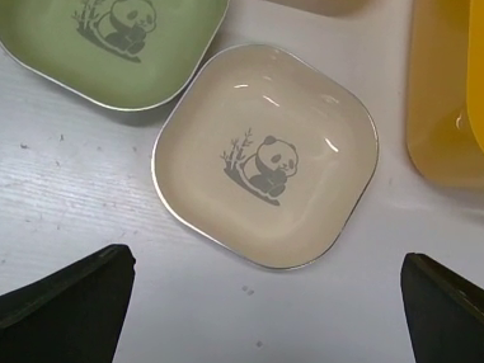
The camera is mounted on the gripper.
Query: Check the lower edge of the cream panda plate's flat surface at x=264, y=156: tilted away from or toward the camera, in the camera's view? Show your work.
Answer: Normal (right, down, forward): [0.11, -0.12, -0.99]
Result: toward the camera
